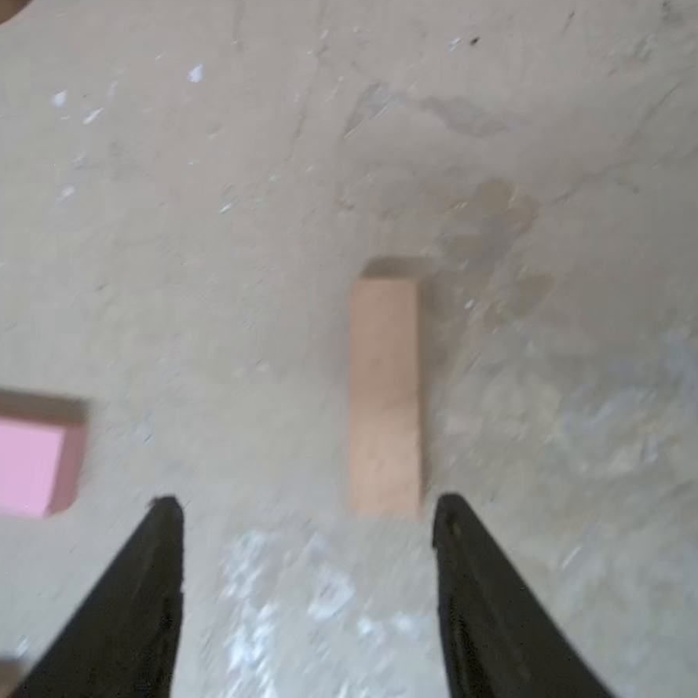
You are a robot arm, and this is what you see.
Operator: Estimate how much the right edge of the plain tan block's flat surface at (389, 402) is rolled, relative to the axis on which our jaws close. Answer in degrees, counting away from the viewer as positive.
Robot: -11
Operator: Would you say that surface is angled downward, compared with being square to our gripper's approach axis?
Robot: No.
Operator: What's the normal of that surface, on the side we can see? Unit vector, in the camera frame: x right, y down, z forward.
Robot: x=-0.11, y=-0.07, z=-0.99
